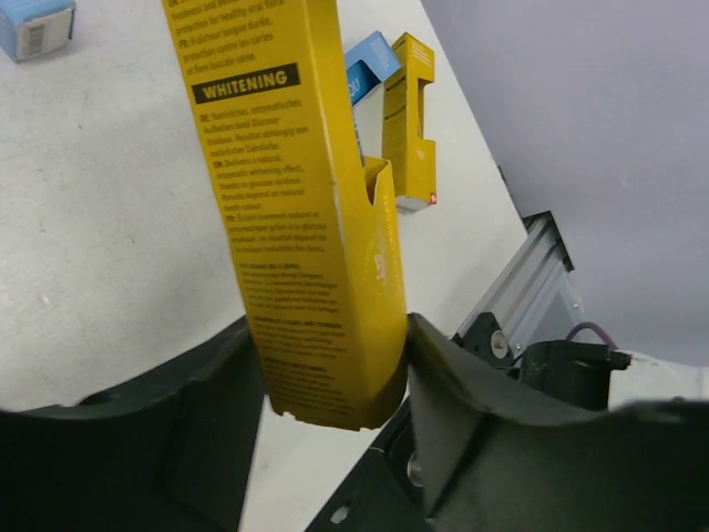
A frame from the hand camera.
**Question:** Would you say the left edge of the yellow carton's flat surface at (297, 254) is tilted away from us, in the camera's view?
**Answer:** Yep.

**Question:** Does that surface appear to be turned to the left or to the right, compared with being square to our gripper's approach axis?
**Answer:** To the left.

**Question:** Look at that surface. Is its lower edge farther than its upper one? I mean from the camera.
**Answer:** Yep.

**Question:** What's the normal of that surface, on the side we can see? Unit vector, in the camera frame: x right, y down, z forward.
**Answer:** x=-0.34, y=0.41, z=-0.85

